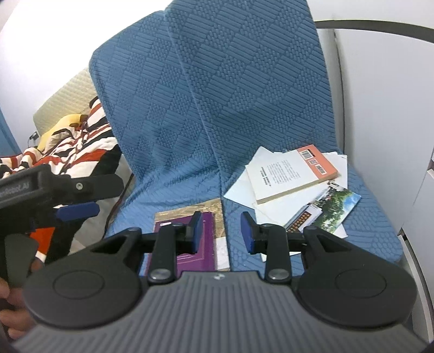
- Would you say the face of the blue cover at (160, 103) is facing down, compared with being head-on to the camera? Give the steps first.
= Normal (right, down, forward): (-0.23, 0.57, -0.79)
Result: yes
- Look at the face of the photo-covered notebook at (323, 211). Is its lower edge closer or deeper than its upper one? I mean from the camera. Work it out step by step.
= Normal (right, down, forward): (-0.35, -0.74, -0.57)
Result: closer
